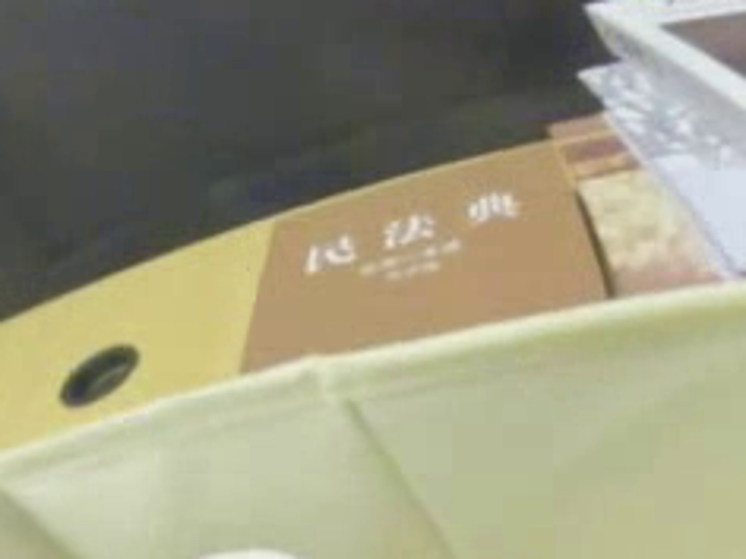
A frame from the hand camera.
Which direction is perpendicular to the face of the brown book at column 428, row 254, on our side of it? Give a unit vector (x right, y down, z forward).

(-0.44, -0.76, -0.48)

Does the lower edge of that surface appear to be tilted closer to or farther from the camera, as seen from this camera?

closer

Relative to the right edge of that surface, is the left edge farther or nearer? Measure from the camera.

farther

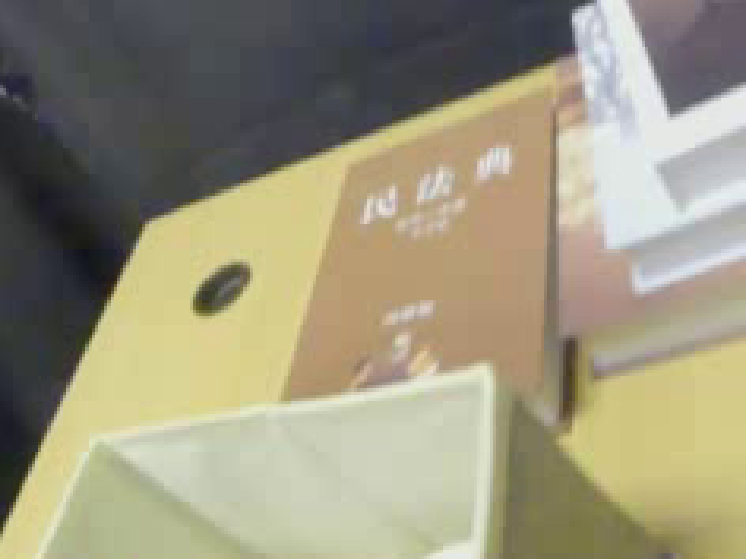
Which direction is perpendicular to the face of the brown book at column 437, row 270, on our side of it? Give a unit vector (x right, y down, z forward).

(-0.55, -0.60, -0.58)

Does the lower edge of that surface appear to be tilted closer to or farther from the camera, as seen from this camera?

closer

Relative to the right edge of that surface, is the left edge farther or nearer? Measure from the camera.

farther

